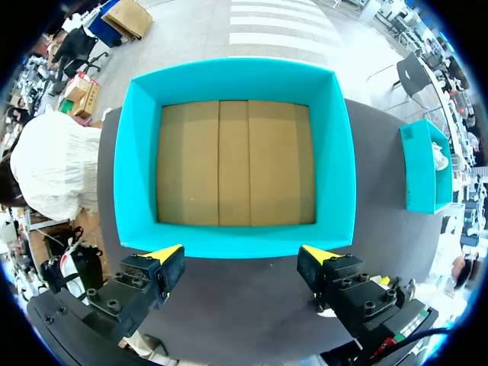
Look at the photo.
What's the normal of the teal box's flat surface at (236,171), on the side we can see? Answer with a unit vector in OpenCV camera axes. x=0.02, y=-0.01, z=-1.00
